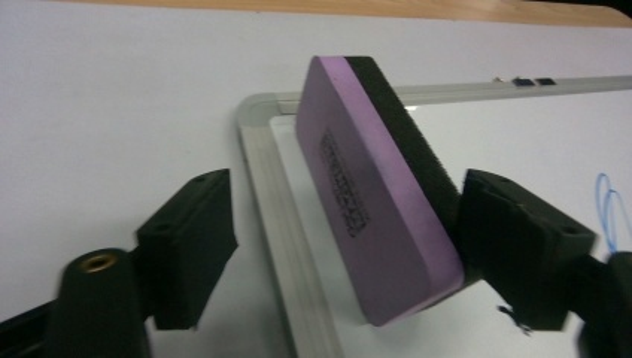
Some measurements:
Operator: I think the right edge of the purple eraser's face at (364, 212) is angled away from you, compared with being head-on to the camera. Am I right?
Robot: no
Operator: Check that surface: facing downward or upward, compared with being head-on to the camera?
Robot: down
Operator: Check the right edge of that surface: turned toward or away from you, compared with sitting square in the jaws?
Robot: toward
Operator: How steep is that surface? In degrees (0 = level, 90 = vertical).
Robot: 86 degrees
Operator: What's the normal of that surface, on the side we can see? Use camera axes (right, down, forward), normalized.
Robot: [-0.91, 0.13, -0.39]
